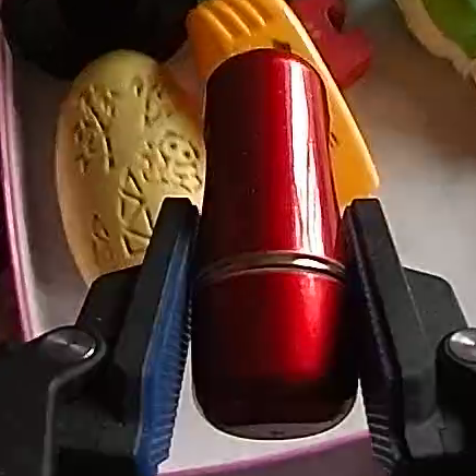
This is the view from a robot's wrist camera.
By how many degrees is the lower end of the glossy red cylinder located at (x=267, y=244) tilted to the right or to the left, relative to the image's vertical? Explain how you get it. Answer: Ends: lower (x=269, y=440); upper (x=265, y=46)
Result: 1° right.
